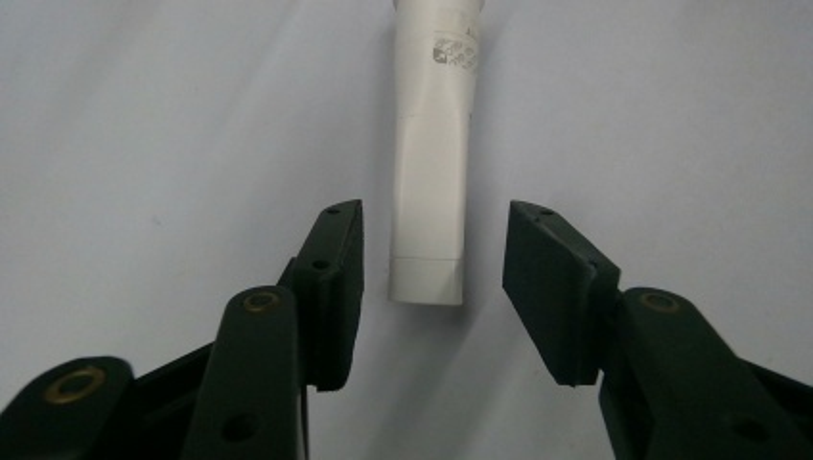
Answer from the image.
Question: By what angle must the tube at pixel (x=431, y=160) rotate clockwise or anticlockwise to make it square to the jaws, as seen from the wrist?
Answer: turn it 1 degree anticlockwise

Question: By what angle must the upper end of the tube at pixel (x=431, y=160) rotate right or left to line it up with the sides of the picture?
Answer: turn it 1 degree left

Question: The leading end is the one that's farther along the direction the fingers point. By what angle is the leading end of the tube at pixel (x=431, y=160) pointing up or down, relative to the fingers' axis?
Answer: 74 degrees up

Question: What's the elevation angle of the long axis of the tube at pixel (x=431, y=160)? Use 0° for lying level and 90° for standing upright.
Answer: 6 degrees

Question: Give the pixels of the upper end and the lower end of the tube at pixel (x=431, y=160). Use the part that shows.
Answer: (x=434, y=0) and (x=427, y=304)

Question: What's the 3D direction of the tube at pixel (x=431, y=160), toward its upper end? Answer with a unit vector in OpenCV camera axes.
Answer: [0.02, -1.00, -0.03]

